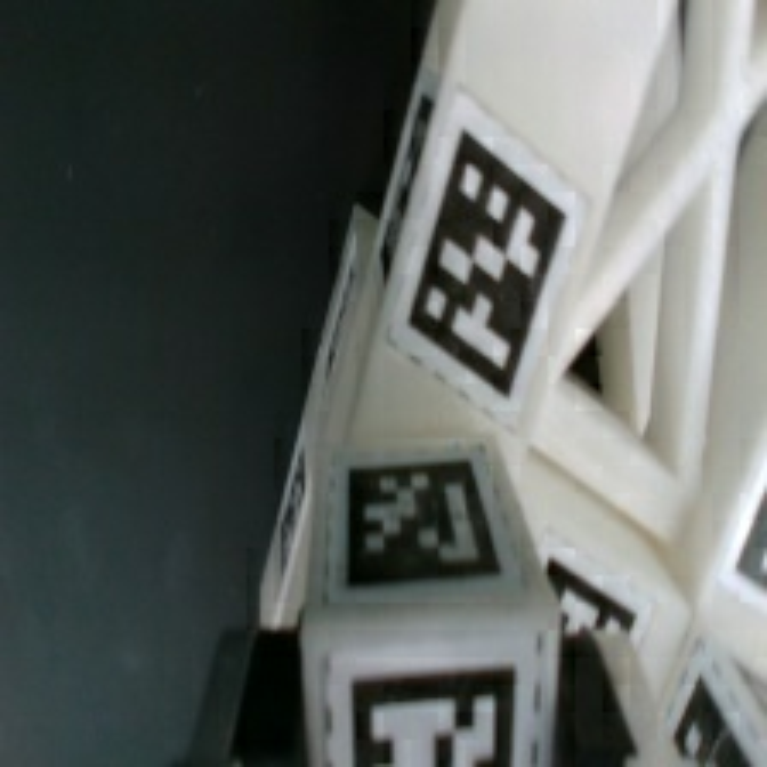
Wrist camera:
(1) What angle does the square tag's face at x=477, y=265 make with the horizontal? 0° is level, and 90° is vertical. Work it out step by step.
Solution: Normal (right, down, forward): [0.04, 0.32, -0.95]
Up: [0.06, 0.35, -0.94]
Result: 2°
